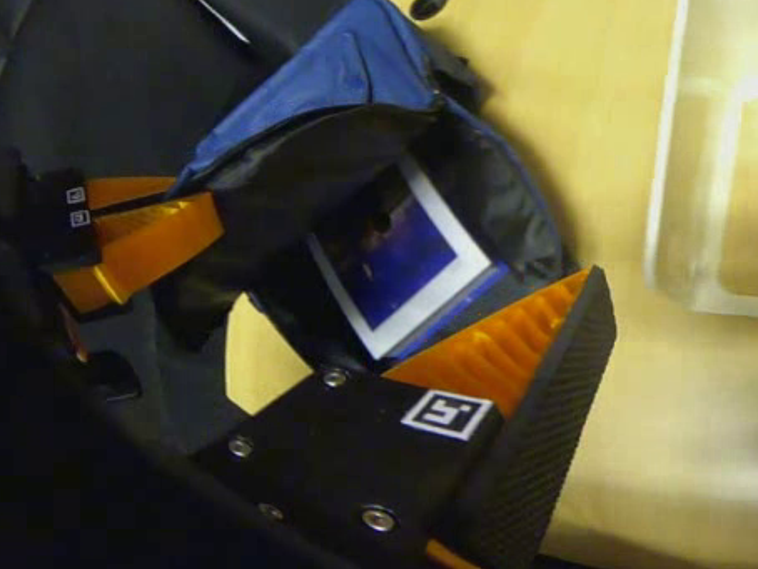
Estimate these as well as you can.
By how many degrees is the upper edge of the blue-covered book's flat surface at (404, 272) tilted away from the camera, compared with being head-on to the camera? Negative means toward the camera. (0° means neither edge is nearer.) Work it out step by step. Normal (right, down, forward): [-0.65, -0.12, -0.75]
Result: 10
